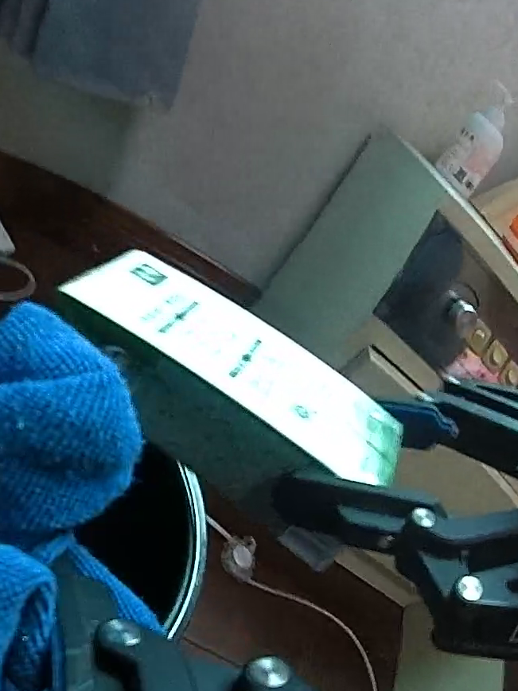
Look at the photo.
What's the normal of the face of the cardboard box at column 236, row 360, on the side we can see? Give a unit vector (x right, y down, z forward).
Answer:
x=0.43, y=-0.75, z=-0.50
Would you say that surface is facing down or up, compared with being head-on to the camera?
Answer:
up
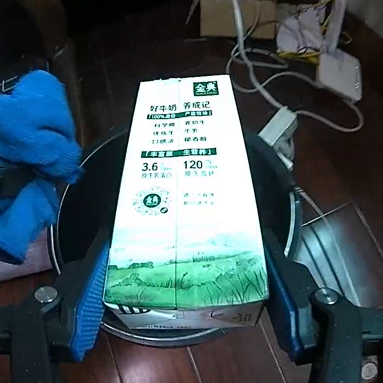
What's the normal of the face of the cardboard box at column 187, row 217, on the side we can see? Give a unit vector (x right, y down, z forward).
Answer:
x=-0.06, y=-0.60, z=-0.80
